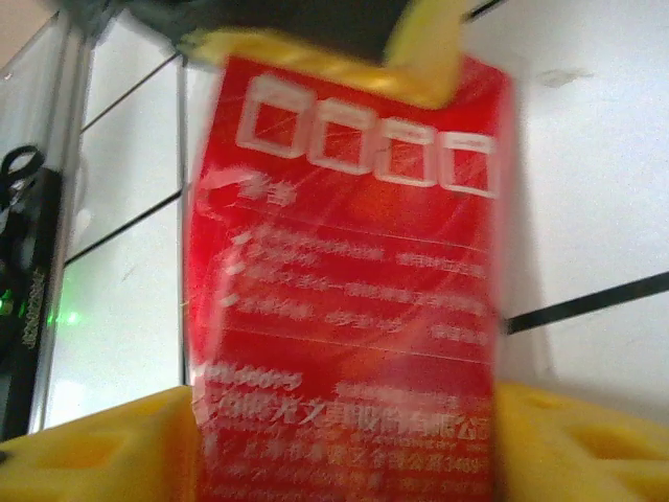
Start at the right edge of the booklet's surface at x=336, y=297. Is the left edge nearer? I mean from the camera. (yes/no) yes
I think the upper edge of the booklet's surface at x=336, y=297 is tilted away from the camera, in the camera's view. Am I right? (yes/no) yes
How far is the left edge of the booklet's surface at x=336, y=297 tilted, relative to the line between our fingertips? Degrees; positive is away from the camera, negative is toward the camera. -15
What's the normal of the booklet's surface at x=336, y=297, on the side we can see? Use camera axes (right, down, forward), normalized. (0.25, -0.30, -0.92)
